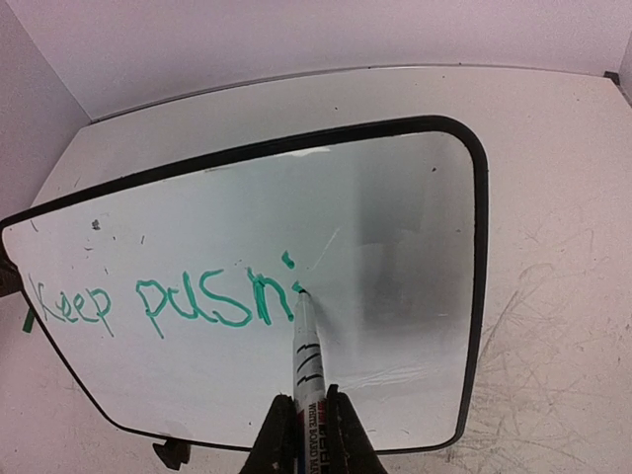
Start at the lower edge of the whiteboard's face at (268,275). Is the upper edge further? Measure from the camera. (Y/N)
N
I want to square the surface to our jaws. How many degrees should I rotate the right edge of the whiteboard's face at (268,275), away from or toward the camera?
Turn it 8° away from the camera
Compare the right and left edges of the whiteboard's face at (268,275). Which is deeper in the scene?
Left
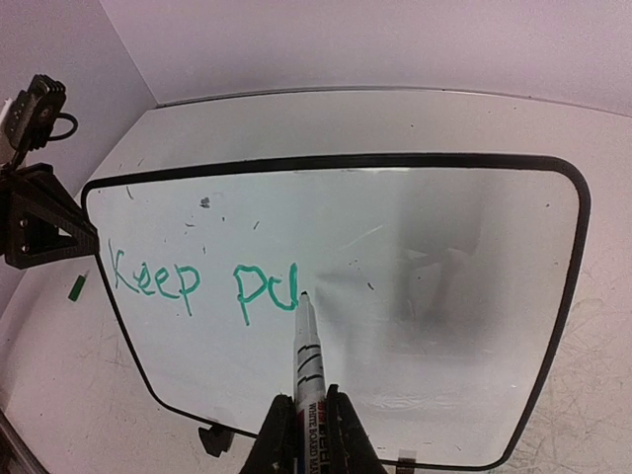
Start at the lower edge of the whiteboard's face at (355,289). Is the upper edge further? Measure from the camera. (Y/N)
N
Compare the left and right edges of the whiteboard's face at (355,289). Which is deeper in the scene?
Left
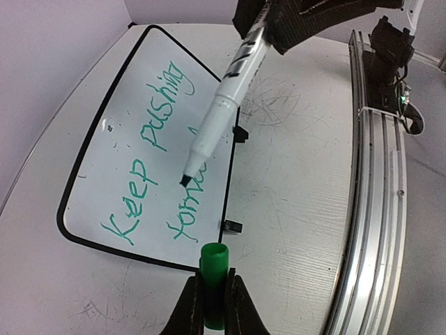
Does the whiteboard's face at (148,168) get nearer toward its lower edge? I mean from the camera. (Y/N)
Y
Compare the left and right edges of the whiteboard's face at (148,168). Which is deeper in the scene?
Right
